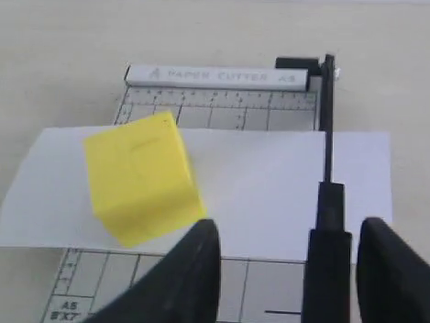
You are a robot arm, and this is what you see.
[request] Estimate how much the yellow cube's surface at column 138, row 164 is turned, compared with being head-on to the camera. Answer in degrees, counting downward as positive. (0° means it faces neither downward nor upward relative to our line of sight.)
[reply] -31
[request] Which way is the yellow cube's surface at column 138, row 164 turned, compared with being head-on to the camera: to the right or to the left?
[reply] To the left.
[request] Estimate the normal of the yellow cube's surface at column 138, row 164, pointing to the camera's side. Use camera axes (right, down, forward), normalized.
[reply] (-0.18, -0.49, -0.85)
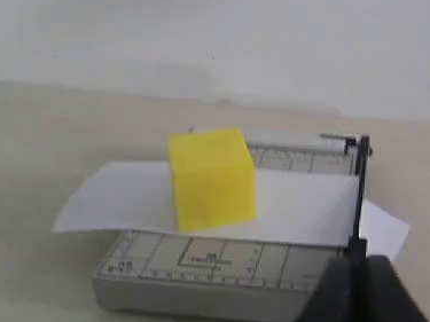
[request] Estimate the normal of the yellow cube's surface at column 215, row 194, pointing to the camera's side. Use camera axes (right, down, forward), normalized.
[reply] (0.18, 0.52, -0.84)
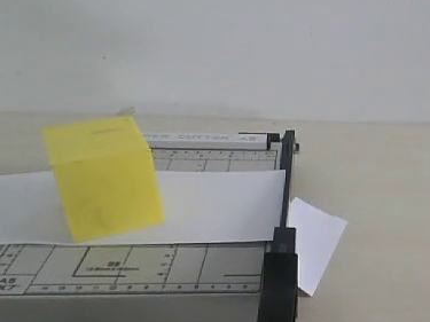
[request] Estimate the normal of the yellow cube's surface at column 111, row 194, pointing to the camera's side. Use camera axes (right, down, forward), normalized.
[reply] (0.31, 0.42, -0.85)
